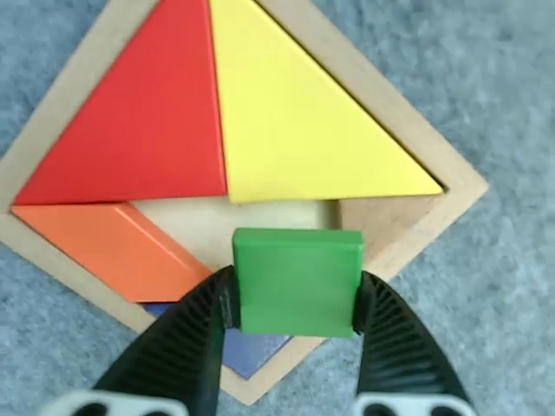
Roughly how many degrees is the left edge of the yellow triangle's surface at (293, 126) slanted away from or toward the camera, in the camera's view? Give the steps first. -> Normal (right, down, forward): x=0.00, y=0.27, z=-0.96
Result: 2° toward
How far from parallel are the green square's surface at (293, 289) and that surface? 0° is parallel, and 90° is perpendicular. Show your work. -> Normal (right, down, forward): x=-0.09, y=0.41, z=-0.91
Other normal: x=0.00, y=0.27, z=-0.96
Result: 10°
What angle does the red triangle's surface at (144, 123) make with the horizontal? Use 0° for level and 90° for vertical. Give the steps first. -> Normal (right, down, forward): x=-0.01, y=0.29, z=-0.96
Up: x=0.00, y=0.30, z=-0.95
Result: 1°
